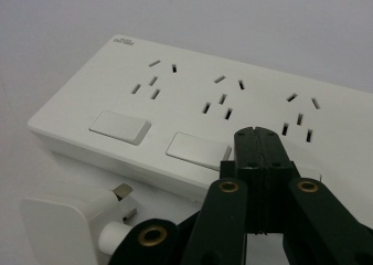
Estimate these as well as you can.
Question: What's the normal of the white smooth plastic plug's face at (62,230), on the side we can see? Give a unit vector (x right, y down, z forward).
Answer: [-0.45, 0.24, -0.86]

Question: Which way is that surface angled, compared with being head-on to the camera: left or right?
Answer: left

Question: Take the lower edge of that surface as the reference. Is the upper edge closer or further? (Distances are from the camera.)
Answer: closer

